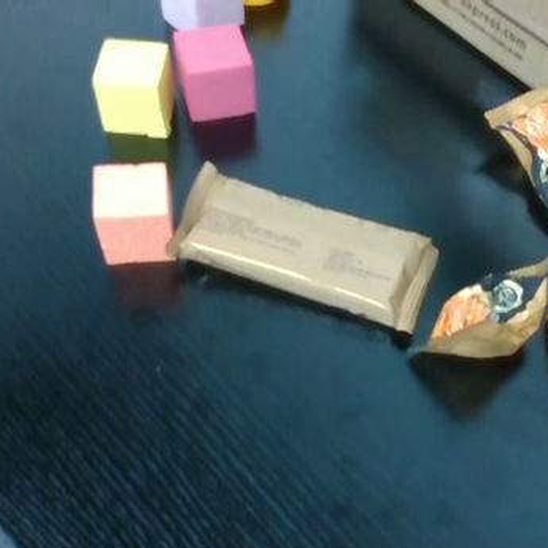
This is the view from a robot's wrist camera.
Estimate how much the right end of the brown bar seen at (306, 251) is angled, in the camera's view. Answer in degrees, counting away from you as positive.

-12

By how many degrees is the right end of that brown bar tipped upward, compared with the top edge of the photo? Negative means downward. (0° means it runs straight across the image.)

-18

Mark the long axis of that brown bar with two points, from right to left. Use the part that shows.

(427, 291) and (180, 209)

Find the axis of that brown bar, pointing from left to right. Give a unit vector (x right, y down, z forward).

(0.93, 0.30, -0.23)

